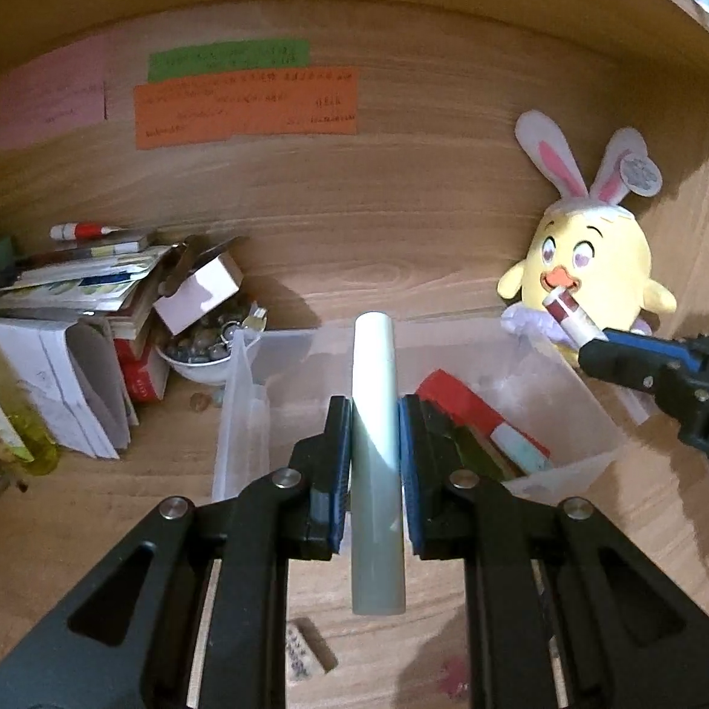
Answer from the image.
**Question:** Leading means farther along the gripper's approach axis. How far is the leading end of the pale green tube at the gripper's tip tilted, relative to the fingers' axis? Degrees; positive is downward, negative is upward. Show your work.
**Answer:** Ends: upper <375, 311>; lower <377, 616>
Axis, lower to upper (right, down, forward): (0.03, -0.88, 0.48)
Fingers: (0.05, -0.37, 0.93)
Result: -40

